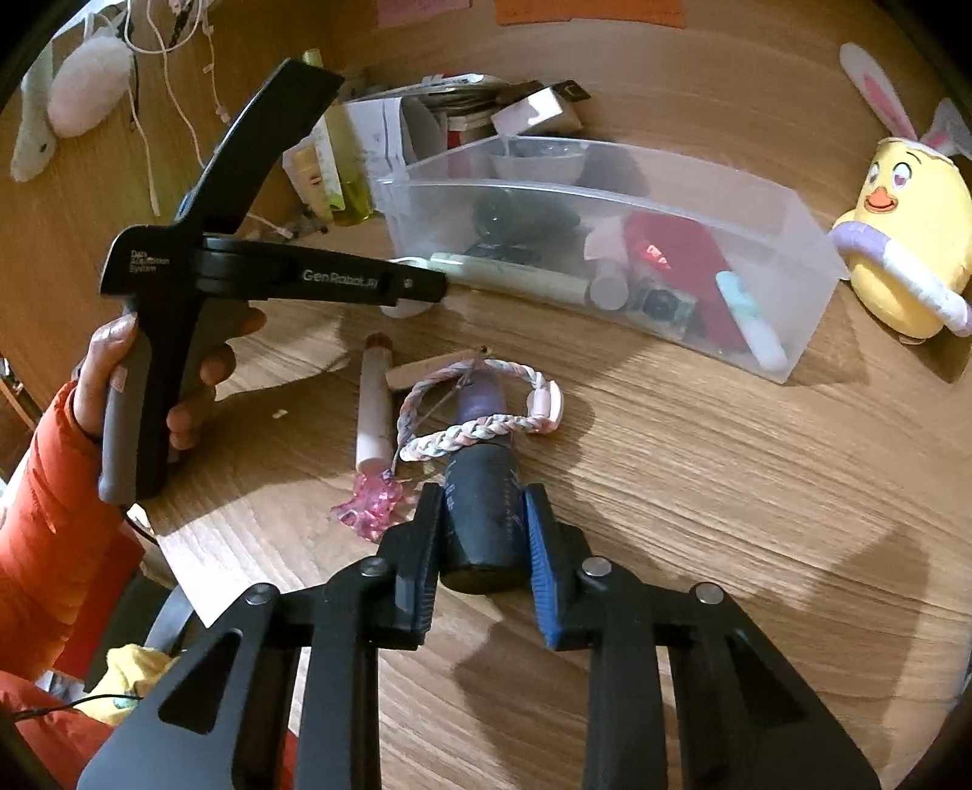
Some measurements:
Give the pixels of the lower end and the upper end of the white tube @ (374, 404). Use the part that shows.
(375, 474) and (376, 333)
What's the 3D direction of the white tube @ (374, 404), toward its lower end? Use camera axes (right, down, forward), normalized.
[0.19, 0.72, -0.67]
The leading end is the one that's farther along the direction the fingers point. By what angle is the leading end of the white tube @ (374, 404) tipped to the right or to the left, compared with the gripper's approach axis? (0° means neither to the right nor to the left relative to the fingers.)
left by 12°
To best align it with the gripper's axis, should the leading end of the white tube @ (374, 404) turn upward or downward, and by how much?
turn it down by 33°
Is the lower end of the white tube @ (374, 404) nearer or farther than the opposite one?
nearer
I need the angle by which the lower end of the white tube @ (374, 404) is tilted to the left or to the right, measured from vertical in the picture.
left by 1°
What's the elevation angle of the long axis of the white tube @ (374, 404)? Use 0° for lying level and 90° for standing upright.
2°
